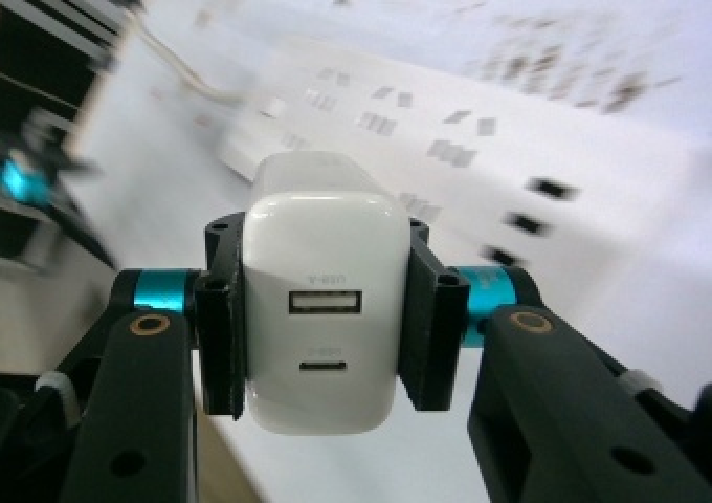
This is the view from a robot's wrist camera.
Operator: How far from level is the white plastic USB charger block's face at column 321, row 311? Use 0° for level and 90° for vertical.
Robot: 53 degrees
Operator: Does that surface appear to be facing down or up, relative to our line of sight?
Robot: Down
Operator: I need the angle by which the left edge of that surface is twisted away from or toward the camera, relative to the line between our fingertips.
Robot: Away by 1 degree
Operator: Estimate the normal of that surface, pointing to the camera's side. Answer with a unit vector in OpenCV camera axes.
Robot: [0.18, 0.28, -0.94]
